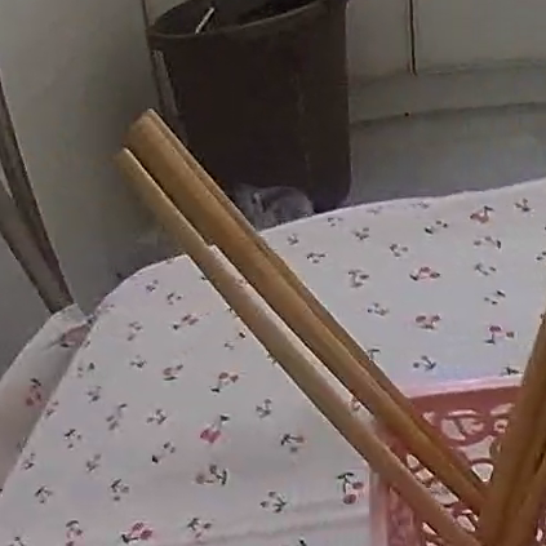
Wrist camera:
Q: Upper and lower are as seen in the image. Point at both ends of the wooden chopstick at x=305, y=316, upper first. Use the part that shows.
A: x=134, y=123 and x=489, y=505
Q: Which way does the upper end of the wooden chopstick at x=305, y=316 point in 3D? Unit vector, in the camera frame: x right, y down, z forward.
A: [-0.66, -0.69, -0.29]
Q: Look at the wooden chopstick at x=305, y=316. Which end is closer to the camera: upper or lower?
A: the upper end
